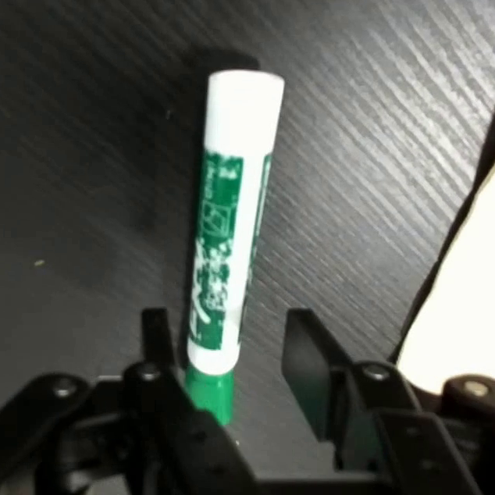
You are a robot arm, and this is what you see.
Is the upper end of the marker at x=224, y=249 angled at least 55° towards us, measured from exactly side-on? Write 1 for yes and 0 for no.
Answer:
0
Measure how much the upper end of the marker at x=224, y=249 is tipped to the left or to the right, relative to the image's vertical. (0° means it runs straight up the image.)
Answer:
8° right.
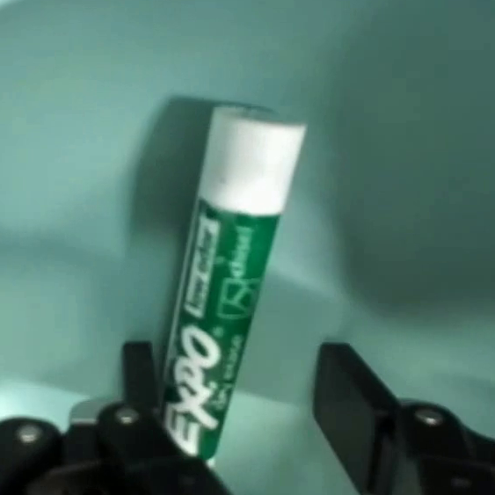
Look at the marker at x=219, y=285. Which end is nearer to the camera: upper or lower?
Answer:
Upper.
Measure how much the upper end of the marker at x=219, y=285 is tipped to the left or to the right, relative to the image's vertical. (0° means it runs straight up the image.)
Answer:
12° right.
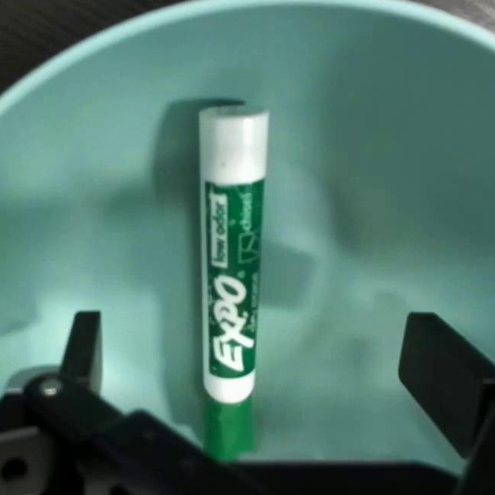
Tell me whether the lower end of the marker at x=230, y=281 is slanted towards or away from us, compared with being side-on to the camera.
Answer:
Away.
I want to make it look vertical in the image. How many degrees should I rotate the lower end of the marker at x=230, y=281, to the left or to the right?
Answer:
Turn it 1° right.
